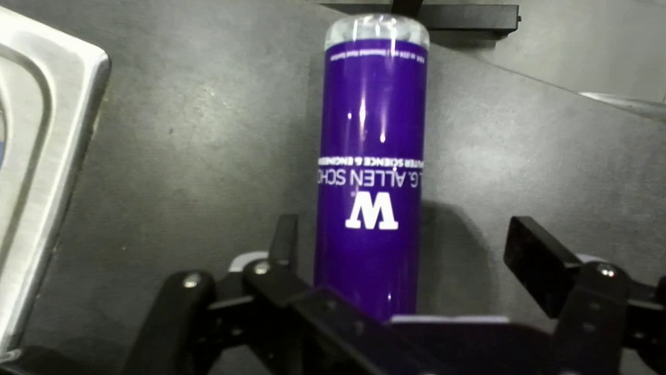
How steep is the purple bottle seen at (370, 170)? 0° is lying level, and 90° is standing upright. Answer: 0 degrees
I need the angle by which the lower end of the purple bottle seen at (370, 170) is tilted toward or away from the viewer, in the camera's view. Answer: 3 degrees toward the viewer
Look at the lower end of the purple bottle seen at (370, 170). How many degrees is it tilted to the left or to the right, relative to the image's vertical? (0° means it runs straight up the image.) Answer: 1 degree to the left
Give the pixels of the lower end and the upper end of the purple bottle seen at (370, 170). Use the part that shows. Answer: (366, 319) and (374, 14)
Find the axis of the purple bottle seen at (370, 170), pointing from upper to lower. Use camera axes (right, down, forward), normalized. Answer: x=-0.02, y=1.00, z=0.01
